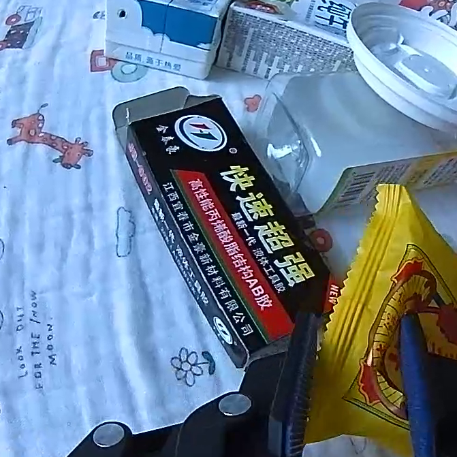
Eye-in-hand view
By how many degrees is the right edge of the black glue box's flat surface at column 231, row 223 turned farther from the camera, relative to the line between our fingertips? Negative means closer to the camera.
22
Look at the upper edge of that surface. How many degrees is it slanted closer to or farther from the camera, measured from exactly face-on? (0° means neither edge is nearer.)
Farther from the camera by 33 degrees.
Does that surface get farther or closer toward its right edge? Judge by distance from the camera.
Farther.
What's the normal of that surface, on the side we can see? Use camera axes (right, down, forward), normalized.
[0.14, -0.53, -0.84]
